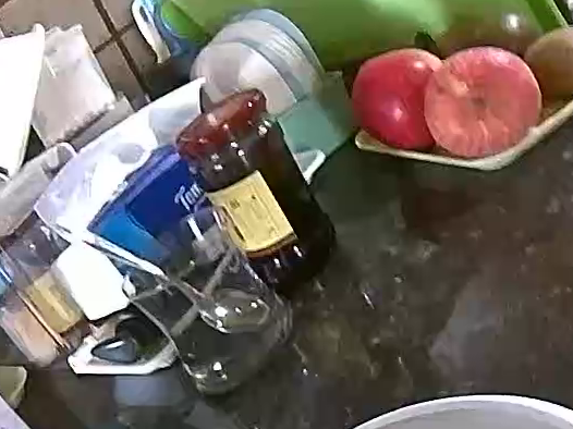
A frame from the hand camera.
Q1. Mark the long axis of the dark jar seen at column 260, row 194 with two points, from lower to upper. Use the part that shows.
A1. column 310, row 282 and column 212, row 106

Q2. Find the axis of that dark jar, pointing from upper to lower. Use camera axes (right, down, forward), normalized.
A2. [0.49, 0.83, 0.27]

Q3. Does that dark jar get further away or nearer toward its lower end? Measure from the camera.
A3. further away

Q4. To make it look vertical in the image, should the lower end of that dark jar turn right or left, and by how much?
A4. turn it 29 deg left

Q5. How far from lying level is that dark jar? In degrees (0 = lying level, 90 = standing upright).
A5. 83 deg

